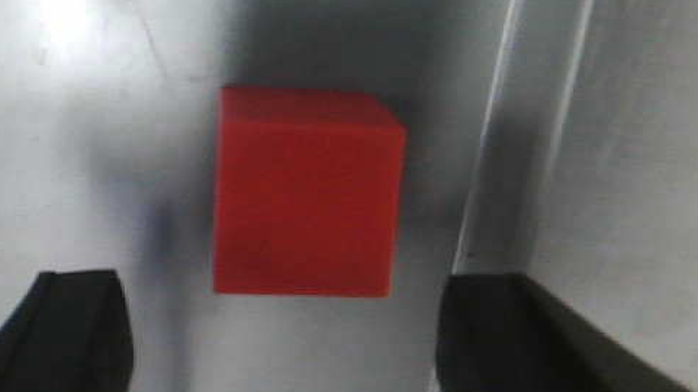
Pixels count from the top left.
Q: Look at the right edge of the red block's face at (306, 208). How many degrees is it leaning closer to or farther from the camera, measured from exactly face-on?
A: farther by 5°
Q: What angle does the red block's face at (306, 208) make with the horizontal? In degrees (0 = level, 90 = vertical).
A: 6°
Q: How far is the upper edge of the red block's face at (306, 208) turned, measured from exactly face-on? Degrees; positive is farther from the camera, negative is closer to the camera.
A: -15
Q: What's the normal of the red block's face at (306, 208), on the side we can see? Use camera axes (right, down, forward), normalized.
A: x=0.13, y=0.24, z=-0.96
